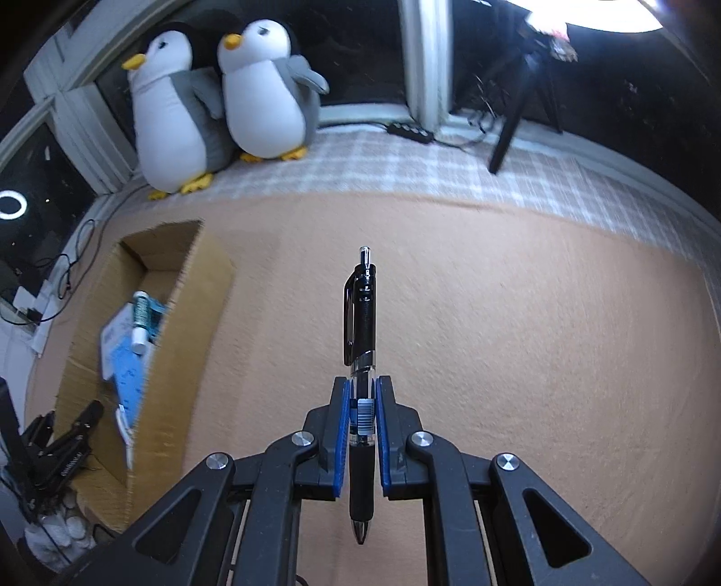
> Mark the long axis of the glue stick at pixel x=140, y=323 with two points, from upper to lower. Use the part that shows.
x=142, y=291 and x=140, y=355
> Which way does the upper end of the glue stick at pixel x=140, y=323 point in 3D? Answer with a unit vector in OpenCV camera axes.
[-0.46, -0.68, 0.57]
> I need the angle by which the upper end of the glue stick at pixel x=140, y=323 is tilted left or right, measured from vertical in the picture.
Right by 3 degrees
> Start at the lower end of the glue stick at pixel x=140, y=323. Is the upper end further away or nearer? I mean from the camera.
Further away
